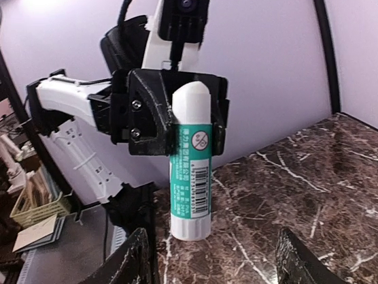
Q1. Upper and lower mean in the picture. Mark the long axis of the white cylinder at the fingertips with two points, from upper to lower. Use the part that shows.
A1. (194, 81) and (190, 240)

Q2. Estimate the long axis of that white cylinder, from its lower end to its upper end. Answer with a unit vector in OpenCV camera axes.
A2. x=0.03, y=-1.00, z=-0.08

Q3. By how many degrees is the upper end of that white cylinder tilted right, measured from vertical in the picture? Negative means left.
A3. 2

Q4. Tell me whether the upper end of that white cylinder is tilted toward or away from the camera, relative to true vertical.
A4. away from the camera

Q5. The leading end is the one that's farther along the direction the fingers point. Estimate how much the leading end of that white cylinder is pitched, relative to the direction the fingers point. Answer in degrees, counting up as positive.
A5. 64

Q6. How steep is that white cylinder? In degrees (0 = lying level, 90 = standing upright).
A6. 59 deg

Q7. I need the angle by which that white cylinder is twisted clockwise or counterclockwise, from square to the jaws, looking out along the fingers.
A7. 3 deg clockwise

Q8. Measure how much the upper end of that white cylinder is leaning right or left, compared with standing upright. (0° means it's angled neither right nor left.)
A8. 26 deg right

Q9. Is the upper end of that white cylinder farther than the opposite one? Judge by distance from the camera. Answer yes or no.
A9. no

